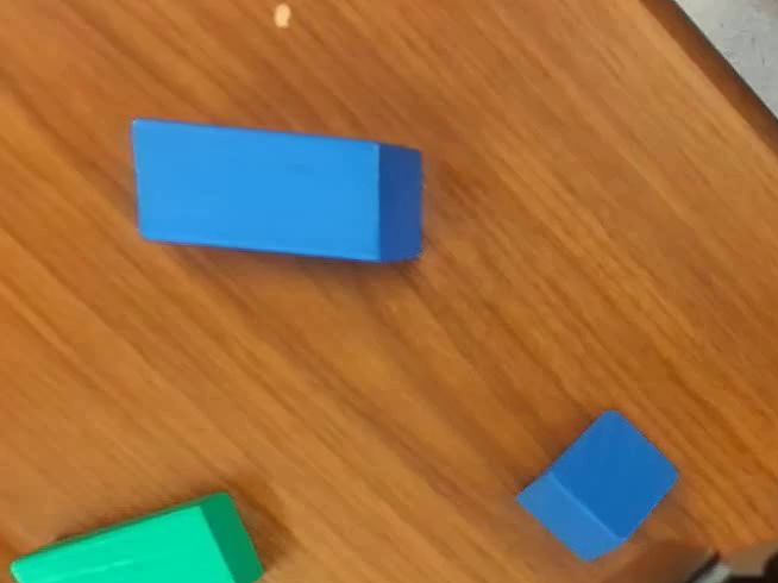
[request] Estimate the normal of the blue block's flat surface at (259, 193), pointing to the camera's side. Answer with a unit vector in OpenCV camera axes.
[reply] x=-0.41, y=0.07, z=-0.91
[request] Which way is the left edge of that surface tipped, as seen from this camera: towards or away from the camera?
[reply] Away
